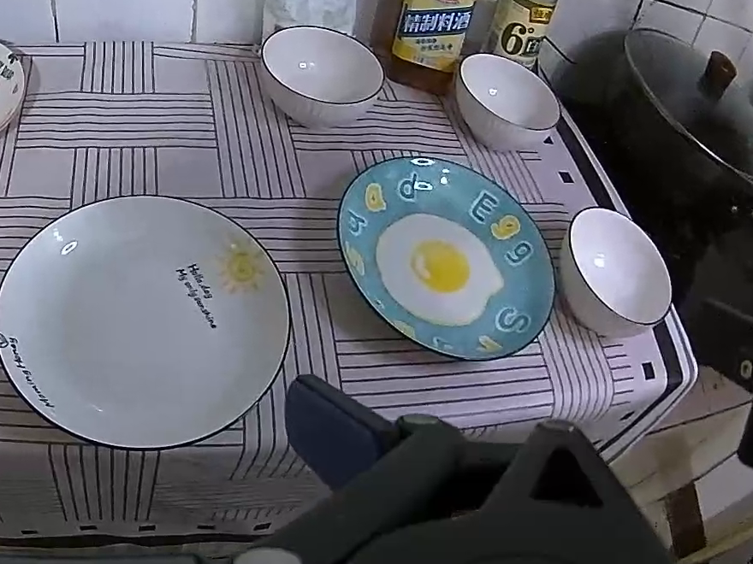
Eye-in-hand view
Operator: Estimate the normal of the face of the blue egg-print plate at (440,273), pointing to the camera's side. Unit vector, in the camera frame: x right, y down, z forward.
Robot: x=0.30, y=-0.57, z=-0.77
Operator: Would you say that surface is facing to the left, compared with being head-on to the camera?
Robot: nope
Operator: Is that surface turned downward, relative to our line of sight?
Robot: nope
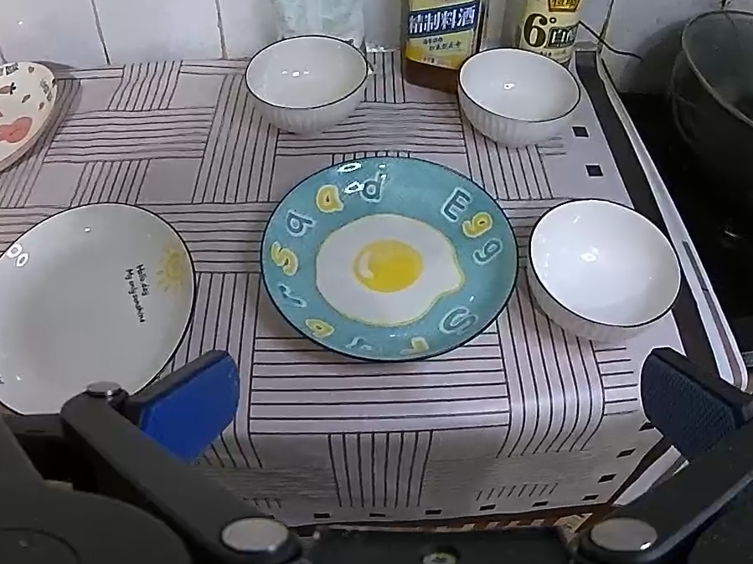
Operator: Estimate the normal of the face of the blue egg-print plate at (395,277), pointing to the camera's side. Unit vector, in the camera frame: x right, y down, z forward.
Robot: x=0.00, y=-0.57, z=-0.82
